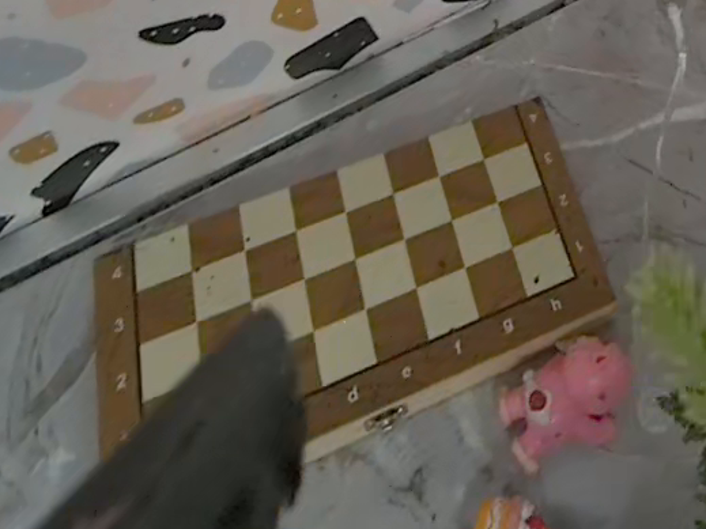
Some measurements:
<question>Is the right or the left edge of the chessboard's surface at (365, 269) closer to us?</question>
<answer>Right.</answer>
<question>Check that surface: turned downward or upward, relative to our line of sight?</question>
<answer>Up.</answer>
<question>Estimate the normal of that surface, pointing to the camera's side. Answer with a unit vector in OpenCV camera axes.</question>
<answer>[-0.17, -0.37, -0.91]</answer>
